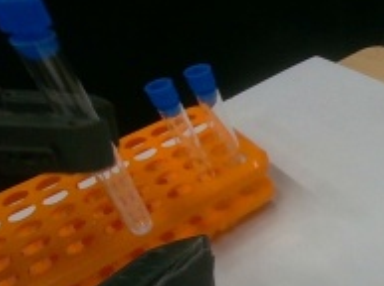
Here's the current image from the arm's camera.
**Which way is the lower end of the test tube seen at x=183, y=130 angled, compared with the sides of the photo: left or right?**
right

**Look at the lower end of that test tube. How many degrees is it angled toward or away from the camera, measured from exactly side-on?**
away by 35°

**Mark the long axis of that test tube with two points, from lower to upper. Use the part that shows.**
x=210, y=176 and x=154, y=80

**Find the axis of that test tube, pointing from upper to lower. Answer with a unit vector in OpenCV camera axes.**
[0.37, 0.72, 0.59]

